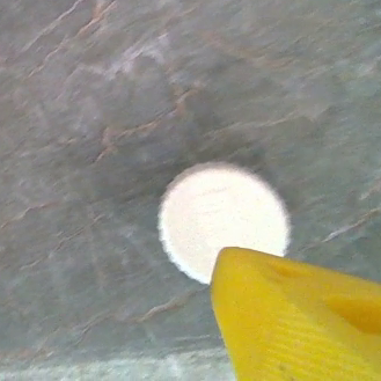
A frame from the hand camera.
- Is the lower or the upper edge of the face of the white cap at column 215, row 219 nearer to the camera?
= upper
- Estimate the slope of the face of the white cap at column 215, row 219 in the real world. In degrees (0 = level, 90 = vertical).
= 2°
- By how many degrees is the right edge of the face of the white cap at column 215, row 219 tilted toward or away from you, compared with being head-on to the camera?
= 4° away
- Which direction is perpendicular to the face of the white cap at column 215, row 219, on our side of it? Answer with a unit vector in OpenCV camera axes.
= [0.03, 0.17, -0.99]
